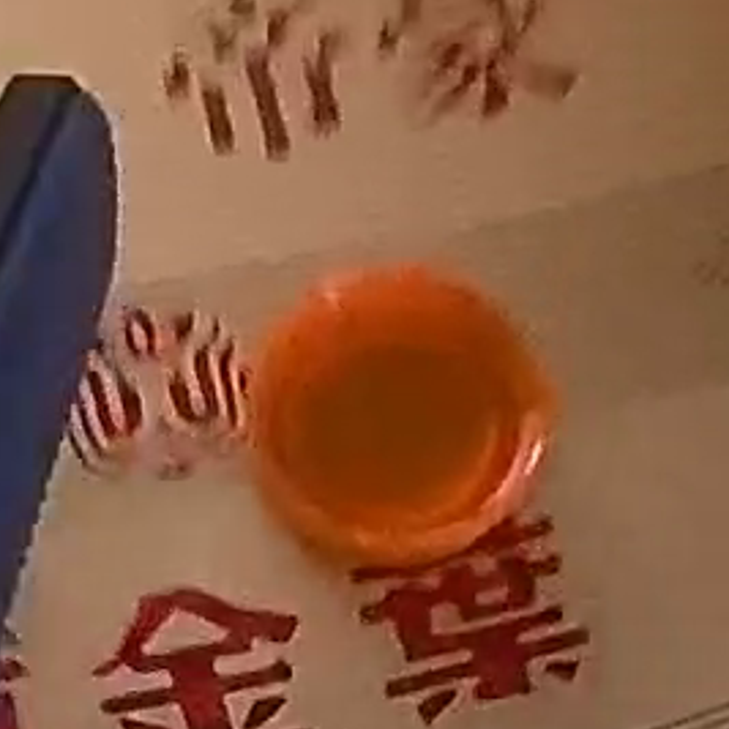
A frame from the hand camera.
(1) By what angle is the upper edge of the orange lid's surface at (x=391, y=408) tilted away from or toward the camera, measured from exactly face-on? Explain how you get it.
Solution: Normal (right, down, forward): (0.12, -0.13, -0.98)
Result: 6° away from the camera
